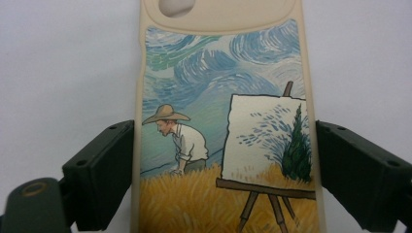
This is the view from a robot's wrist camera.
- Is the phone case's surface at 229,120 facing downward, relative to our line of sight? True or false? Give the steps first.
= Normal (right, down, forward): x=-0.01, y=-0.21, z=-0.98
Result: false
